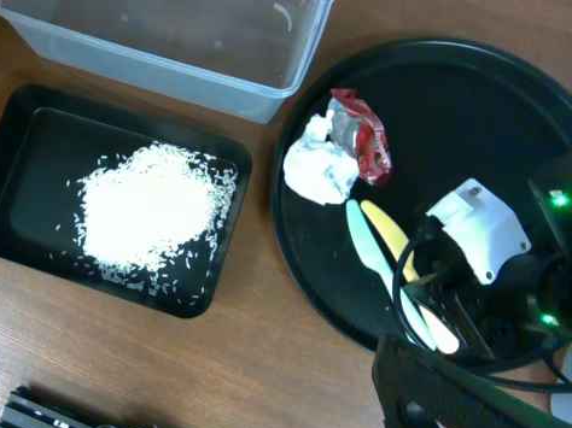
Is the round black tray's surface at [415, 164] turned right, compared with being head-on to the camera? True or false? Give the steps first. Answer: Normal (right, down, forward): [0.22, -0.17, -0.96]
Result: true
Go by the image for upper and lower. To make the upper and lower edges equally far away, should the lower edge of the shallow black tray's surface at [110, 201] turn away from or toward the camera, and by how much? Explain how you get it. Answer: Normal (right, down, forward): [0.22, -0.17, -0.96]
Result: turn it 12° away from the camera
